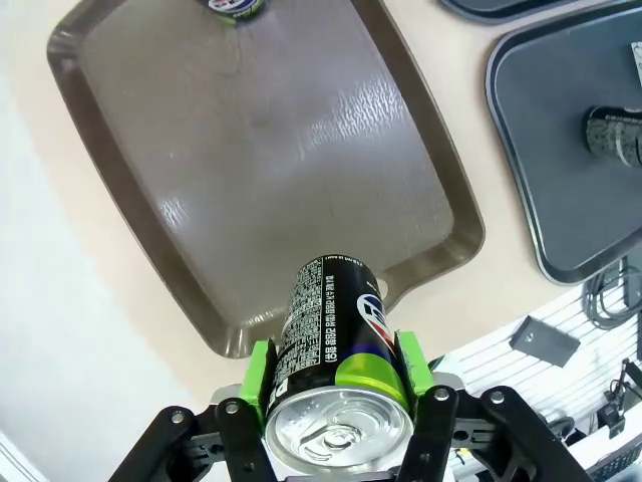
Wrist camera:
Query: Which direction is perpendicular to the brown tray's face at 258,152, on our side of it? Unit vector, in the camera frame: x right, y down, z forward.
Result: [-0.04, 0.35, -0.94]
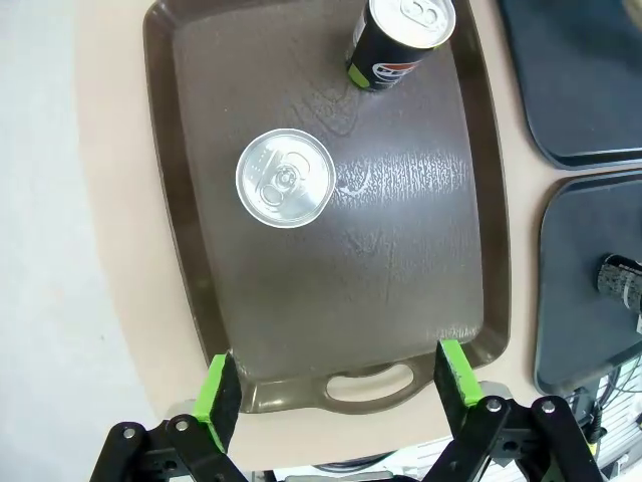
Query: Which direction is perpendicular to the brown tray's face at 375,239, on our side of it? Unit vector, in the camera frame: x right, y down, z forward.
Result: [0.05, 0.18, -0.98]
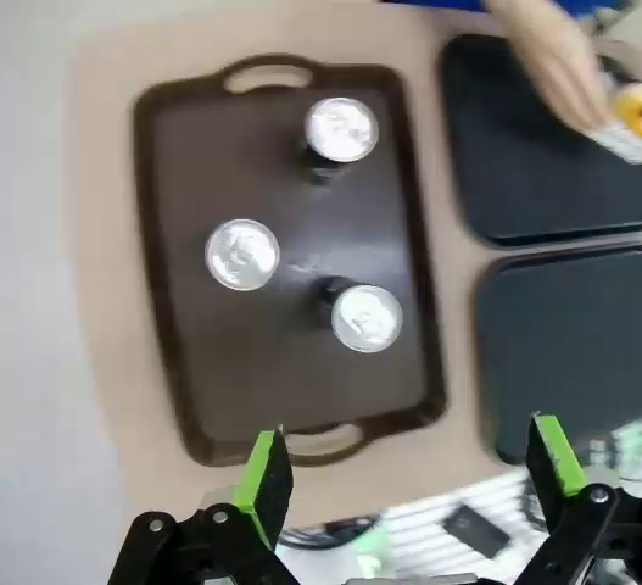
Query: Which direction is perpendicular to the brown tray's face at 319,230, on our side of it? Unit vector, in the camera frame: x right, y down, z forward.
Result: [0.11, 0.08, -0.99]
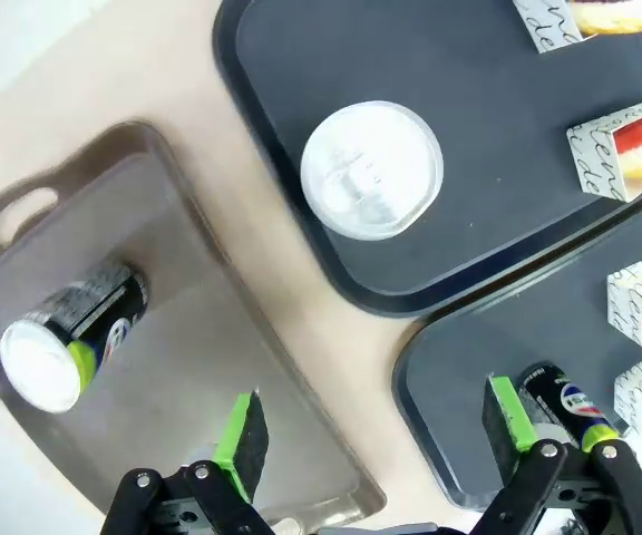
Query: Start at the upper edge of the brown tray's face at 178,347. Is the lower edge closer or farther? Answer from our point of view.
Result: Farther.
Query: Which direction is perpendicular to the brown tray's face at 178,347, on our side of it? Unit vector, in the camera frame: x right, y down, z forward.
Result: [0.04, 0.31, -0.95]
